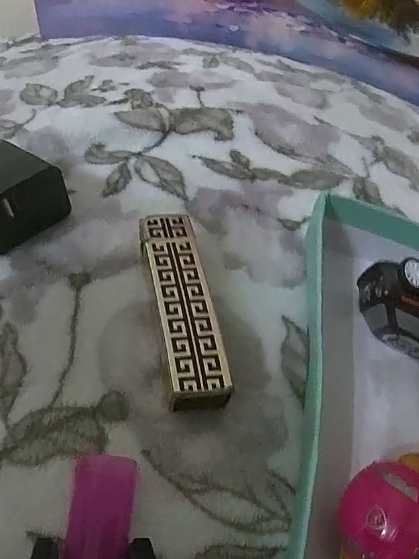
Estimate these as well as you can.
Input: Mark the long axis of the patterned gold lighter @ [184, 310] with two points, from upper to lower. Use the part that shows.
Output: [159, 213] and [205, 409]
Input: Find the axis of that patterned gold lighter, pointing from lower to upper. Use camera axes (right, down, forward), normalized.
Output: x=-0.21, y=-0.79, z=0.58
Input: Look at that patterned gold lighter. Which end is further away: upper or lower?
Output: The upper end
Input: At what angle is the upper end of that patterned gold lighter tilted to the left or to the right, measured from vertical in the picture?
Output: 13 deg to the left
